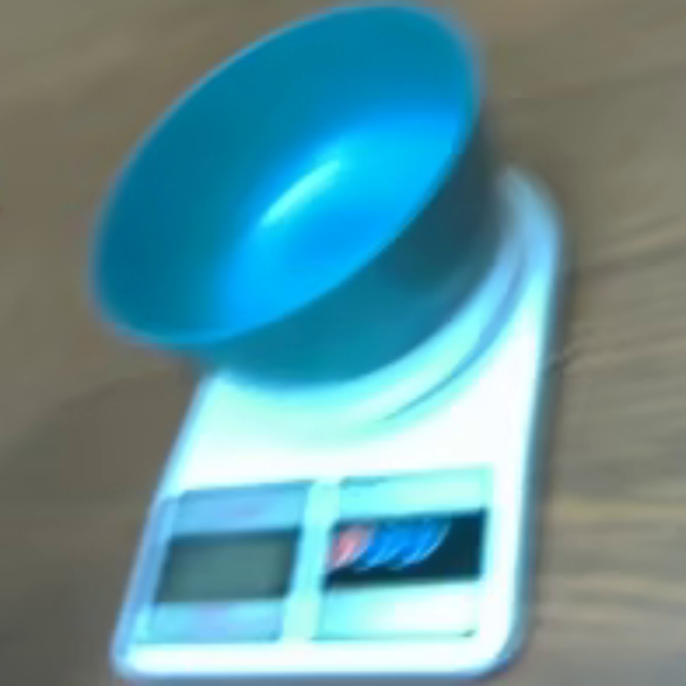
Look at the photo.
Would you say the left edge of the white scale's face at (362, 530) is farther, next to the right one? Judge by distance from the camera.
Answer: yes
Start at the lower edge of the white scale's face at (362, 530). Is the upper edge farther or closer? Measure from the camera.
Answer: farther
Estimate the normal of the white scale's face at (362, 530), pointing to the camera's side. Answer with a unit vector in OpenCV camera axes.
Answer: (-0.52, -0.47, -0.72)
